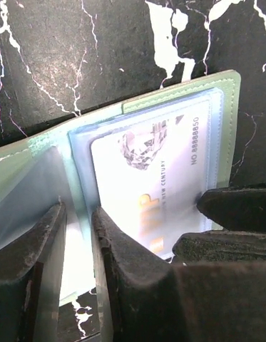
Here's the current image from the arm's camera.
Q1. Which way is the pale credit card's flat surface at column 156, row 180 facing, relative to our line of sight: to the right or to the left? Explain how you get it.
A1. Normal (right, down, forward): [0.46, 0.43, -0.78]
Result: to the right

